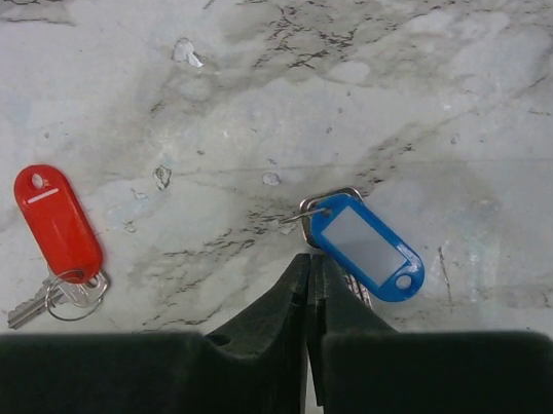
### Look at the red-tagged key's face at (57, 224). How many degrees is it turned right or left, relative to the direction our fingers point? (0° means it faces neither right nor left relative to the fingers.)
Left by 8 degrees.

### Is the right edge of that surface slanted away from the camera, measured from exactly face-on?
No.

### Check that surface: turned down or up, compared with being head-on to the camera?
Down.

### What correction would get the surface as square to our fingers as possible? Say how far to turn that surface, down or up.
Turn it down by 41 degrees.

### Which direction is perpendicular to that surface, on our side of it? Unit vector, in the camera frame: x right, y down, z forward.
(-0.22, 0.16, -0.96)

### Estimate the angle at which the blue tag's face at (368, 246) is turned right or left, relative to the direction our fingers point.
Left by 6 degrees.

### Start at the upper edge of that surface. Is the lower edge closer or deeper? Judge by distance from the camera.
Deeper.

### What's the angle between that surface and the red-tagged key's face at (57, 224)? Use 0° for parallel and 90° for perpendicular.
2 degrees.

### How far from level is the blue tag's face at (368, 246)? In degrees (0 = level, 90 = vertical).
2 degrees.

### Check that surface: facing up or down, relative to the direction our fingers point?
Up.

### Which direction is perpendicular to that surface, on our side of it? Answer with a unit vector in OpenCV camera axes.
(-0.19, 0.19, -0.96)

